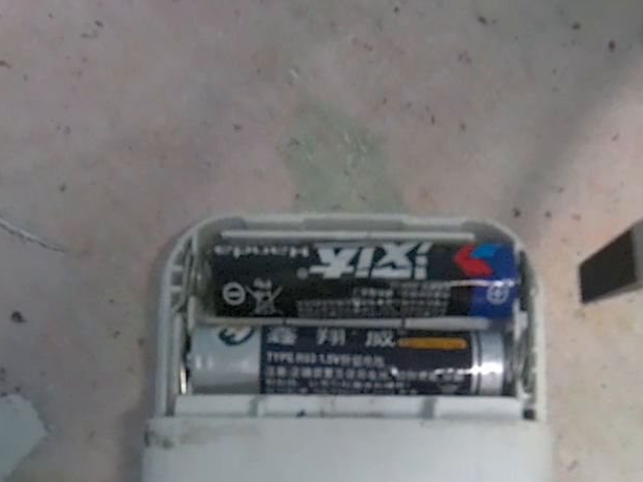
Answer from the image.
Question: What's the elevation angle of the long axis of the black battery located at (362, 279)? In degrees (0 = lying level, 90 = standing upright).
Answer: 1 deg

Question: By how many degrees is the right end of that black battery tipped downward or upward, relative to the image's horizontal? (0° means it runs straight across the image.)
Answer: downward by 2 deg

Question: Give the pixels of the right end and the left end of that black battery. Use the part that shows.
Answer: (519, 284) and (207, 274)

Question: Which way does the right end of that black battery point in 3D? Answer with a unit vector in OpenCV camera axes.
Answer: (1.00, 0.03, -0.03)

